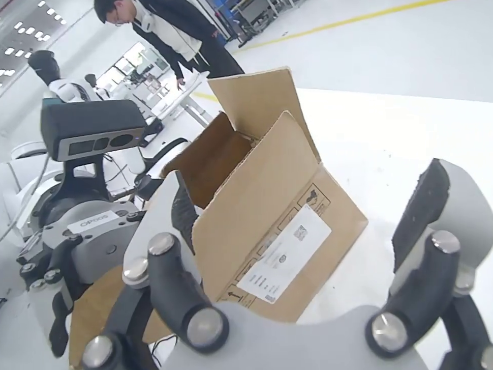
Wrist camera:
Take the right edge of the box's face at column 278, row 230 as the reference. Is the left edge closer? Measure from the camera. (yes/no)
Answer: Yes
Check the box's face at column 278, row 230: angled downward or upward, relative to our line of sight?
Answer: Downward
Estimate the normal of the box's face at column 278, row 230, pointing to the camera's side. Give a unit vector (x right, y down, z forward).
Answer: x=0.40, y=0.32, z=-0.86
